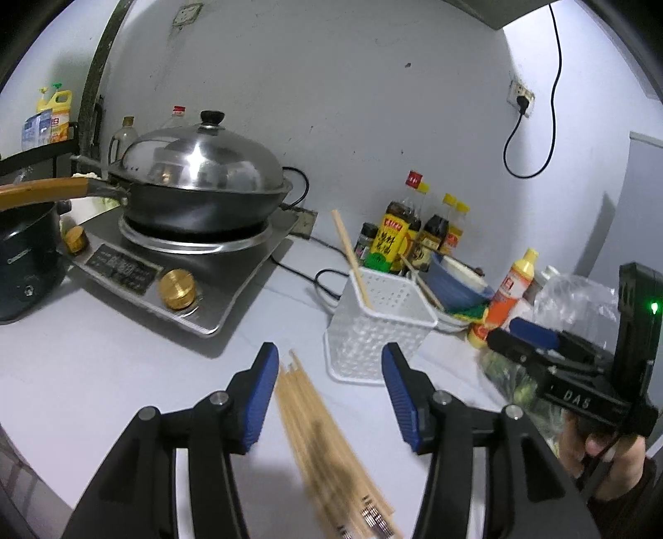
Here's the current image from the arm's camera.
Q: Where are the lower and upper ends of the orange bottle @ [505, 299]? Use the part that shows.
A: [472, 345] and [534, 250]
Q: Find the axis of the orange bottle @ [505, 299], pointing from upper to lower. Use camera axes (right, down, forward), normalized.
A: x=-0.35, y=0.84, z=0.42
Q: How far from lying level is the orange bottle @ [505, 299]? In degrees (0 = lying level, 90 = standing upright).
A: 87 deg
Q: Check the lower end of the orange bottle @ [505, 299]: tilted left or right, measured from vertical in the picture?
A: Left
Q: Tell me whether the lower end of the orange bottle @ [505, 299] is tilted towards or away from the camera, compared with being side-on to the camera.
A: Away
